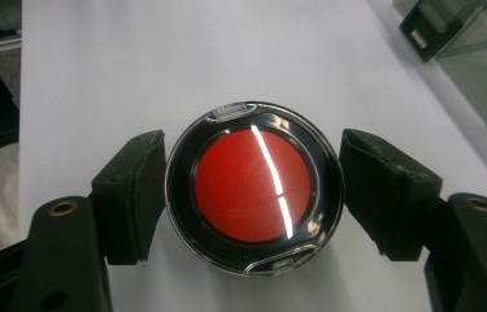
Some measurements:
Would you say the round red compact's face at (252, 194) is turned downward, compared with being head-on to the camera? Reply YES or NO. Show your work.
Normal (right, down, forward): (0.02, -0.28, -0.96)
Result: NO
